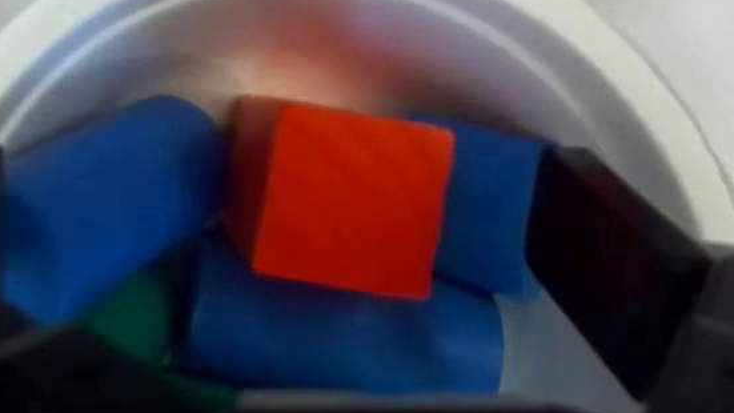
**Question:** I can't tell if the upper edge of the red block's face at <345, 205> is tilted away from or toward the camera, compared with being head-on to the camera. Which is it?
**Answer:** toward

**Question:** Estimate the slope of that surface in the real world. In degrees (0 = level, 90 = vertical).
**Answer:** 6°

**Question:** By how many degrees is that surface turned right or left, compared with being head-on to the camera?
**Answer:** 13° right

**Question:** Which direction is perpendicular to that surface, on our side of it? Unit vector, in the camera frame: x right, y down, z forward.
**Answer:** [0.24, 0.14, -0.96]

